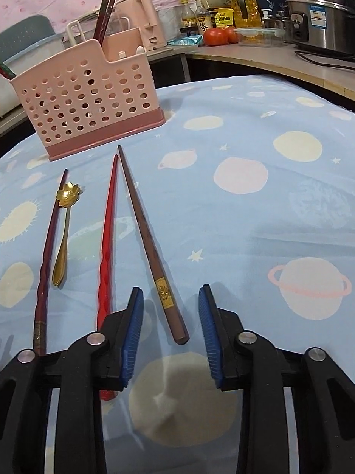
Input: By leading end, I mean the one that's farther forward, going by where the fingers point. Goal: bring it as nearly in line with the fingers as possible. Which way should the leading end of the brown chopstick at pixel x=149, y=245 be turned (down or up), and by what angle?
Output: Turn it down by 31 degrees.
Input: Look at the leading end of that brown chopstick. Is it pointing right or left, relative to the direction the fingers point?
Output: Left.
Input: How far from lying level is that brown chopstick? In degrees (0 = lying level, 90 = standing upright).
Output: 1 degree.
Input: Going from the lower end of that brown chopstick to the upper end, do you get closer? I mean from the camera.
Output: Nope.
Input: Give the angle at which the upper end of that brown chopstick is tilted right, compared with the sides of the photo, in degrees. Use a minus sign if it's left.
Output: -18
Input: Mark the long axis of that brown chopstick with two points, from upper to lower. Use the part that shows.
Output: x=118, y=145 and x=183, y=344
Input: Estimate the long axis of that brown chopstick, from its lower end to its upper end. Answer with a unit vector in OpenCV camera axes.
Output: [-0.31, -0.68, 0.66]
